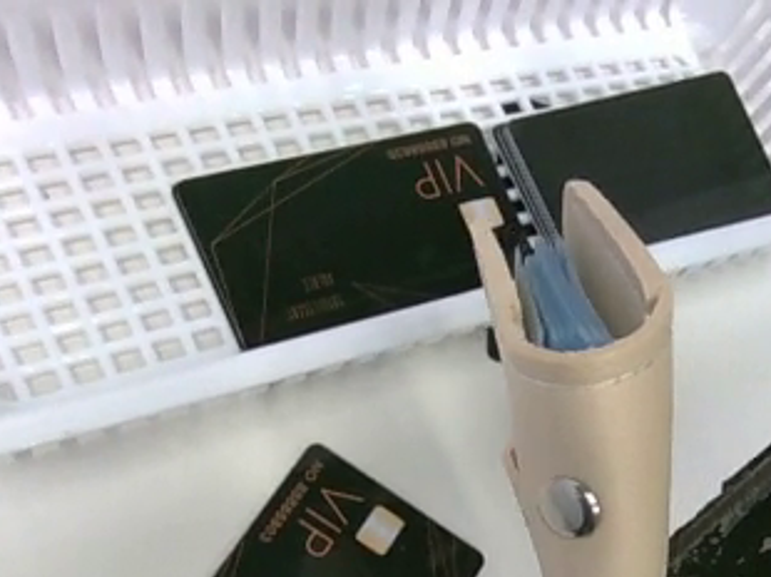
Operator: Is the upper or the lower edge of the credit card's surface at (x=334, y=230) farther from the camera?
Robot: The upper edge.
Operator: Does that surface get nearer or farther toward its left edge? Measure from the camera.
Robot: Nearer.
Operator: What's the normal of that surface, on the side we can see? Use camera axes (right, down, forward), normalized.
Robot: (0.20, -0.42, -0.89)
